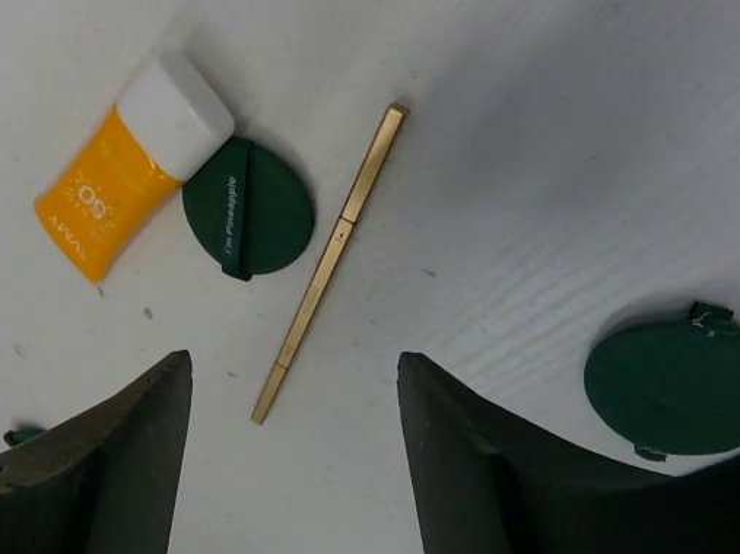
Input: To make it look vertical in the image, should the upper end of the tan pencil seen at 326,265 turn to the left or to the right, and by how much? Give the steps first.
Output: Ends: upper 399,105; lower 255,422
Result: Turn it left by 24°.
